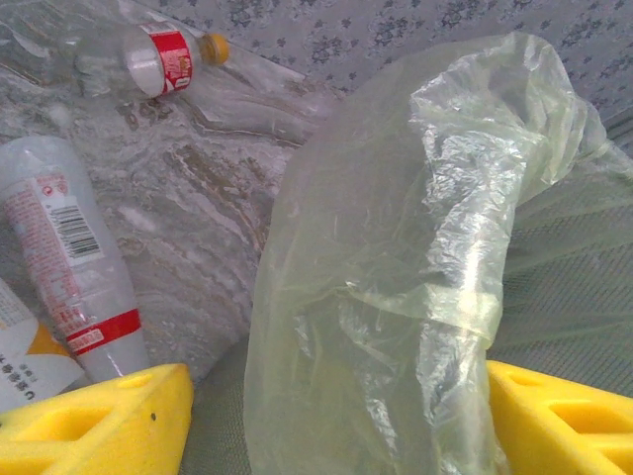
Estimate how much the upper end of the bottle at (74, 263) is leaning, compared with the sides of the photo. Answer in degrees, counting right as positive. -22
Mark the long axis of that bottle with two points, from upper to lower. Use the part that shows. (23, 137) and (121, 379)
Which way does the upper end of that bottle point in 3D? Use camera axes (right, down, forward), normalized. x=-0.37, y=-0.93, z=-0.01
